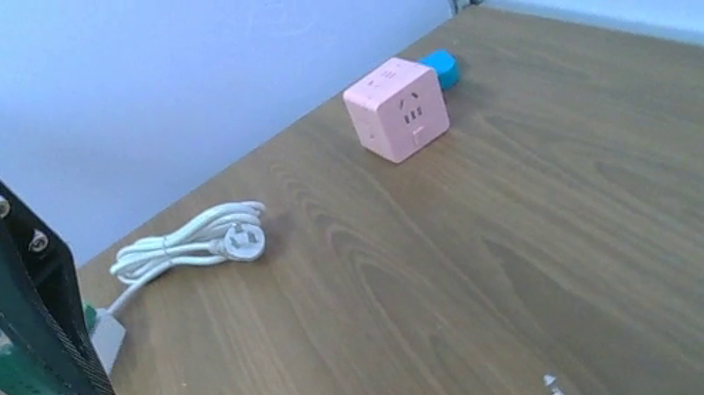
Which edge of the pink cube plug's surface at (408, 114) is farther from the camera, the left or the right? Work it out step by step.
Normal (right, down, forward): [0.47, 0.33, -0.82]
Result: The right edge.
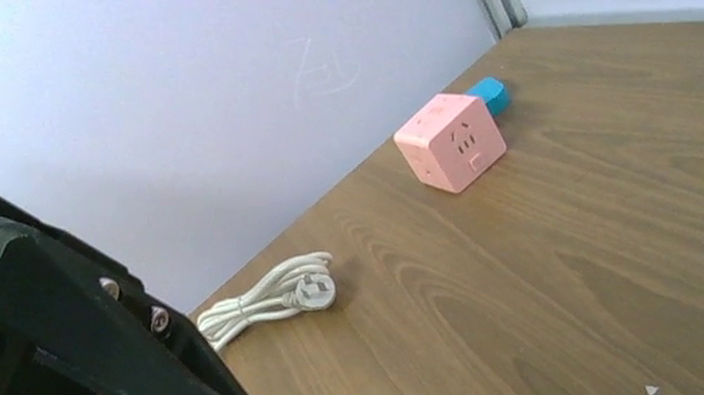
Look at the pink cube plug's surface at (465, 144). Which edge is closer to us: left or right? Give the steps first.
Normal (right, down, forward): [0.41, 0.20, -0.89]
Result: The left edge.
